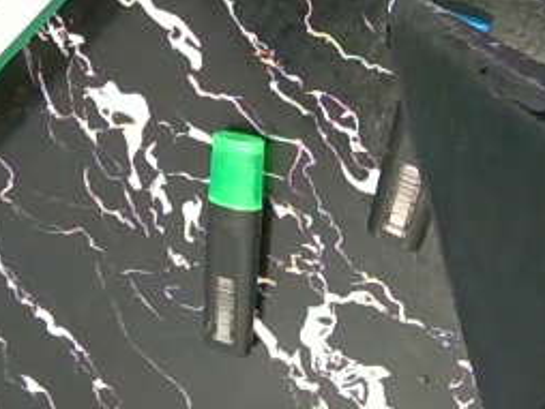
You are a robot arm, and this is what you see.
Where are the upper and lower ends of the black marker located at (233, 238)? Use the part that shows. (237, 132) and (228, 353)
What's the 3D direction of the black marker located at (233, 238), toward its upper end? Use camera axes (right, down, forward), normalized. x=0.06, y=-0.92, z=-0.38
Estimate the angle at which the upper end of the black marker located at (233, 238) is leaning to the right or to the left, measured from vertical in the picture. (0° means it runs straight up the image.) Right by 2 degrees
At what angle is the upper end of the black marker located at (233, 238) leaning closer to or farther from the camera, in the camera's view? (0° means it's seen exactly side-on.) Closer by 25 degrees
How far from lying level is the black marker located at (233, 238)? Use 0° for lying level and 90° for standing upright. 3 degrees
